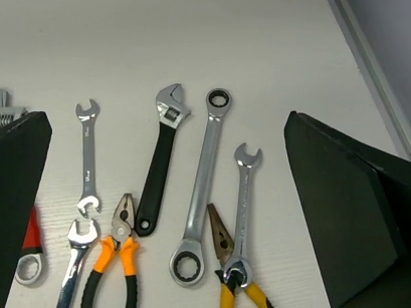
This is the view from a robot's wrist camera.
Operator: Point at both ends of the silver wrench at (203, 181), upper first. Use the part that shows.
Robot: (221, 89) and (182, 285)
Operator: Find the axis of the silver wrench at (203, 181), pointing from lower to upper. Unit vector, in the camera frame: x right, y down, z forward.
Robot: [0.19, -0.91, 0.37]
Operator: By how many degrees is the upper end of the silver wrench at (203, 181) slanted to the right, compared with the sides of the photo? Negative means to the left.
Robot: 11
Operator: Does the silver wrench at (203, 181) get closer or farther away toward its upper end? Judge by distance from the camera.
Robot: Farther away
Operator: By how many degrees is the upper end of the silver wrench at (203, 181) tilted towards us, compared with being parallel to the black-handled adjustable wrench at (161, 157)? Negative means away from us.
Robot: -1
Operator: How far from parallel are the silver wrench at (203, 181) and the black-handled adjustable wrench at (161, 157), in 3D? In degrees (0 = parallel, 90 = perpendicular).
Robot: 2°
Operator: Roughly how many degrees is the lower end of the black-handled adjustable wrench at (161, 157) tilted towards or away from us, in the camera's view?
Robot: Towards by 19°
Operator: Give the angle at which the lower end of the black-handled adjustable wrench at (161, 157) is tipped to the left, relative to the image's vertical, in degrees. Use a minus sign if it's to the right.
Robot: 13
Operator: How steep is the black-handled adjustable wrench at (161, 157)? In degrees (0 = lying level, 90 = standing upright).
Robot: 1°
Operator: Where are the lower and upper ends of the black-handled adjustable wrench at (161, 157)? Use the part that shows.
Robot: (143, 237) and (177, 83)
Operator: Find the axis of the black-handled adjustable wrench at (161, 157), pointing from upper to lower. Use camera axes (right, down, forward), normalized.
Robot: [-0.16, 0.92, -0.35]
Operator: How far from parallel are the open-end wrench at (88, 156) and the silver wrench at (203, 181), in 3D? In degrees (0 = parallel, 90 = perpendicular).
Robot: 21°
